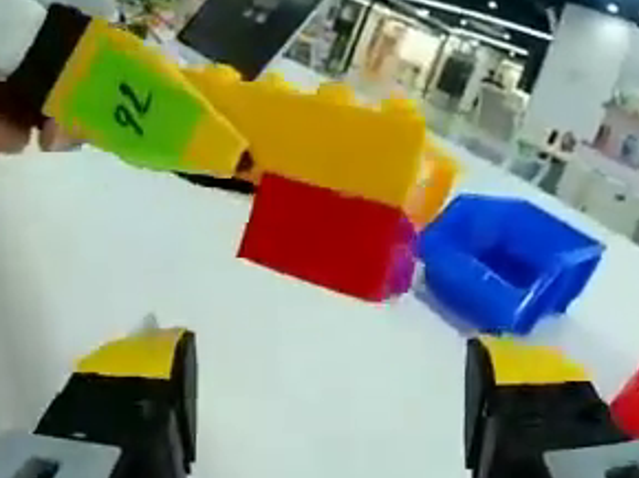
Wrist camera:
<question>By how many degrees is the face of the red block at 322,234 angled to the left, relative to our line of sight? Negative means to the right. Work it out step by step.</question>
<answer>Normal (right, down, forward): [-0.35, 0.16, -0.92]
Result: 20</answer>
